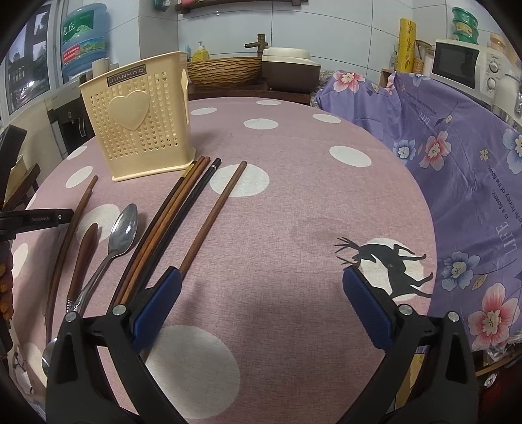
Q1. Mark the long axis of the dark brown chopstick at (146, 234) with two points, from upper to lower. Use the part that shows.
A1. (195, 160) and (109, 313)

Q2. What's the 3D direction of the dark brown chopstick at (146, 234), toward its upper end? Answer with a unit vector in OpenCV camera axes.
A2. [0.14, -0.70, 0.70]

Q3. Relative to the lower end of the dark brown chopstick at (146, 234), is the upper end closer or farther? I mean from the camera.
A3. Farther

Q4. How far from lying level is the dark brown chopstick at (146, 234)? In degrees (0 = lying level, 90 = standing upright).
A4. 1°

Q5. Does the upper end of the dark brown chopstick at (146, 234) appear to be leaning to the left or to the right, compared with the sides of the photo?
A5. Right

